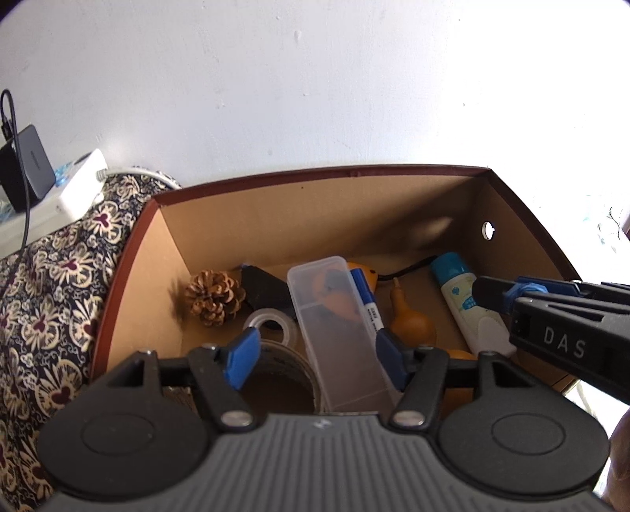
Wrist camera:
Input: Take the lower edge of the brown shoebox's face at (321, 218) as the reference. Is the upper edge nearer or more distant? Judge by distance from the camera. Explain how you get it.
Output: Normal (right, down, forward): x=0.13, y=0.72, z=-0.68
Result: nearer
